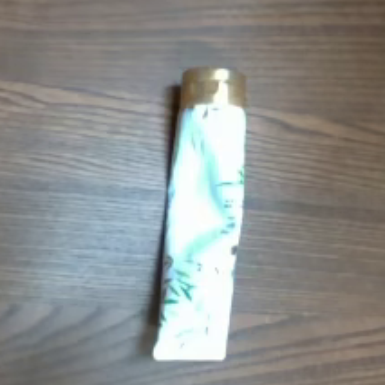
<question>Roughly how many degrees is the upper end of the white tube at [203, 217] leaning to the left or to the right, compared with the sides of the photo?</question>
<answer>to the right by 4 deg</answer>
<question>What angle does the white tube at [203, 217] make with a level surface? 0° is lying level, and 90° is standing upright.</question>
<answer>1 deg</answer>
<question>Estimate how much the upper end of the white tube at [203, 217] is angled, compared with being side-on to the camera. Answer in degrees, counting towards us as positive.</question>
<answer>-5</answer>
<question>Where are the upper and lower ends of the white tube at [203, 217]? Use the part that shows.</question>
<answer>[214, 68] and [193, 363]</answer>
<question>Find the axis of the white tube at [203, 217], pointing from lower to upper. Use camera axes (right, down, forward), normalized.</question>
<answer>x=0.07, y=-0.99, z=0.13</answer>
